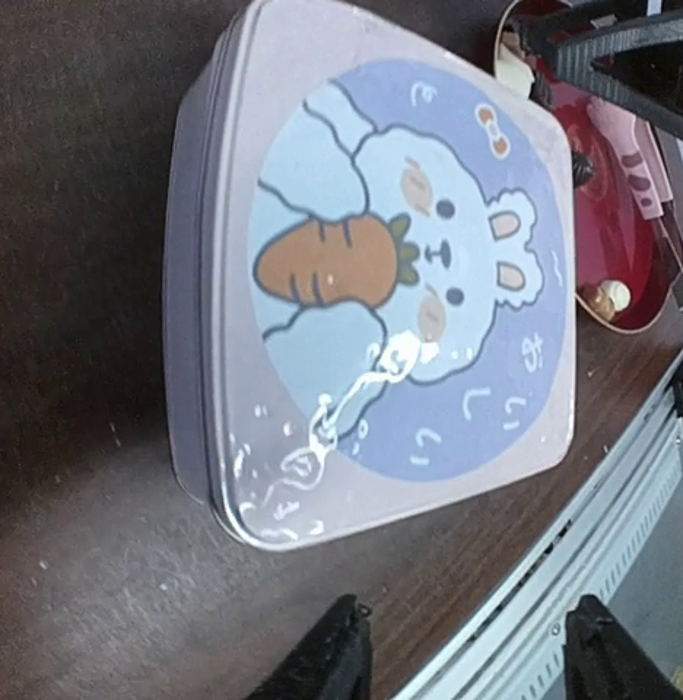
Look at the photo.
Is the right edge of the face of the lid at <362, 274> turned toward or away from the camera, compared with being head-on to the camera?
Away.
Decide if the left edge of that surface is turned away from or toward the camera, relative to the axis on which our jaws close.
Toward.
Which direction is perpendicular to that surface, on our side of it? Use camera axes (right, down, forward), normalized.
[0.47, -0.01, -0.88]
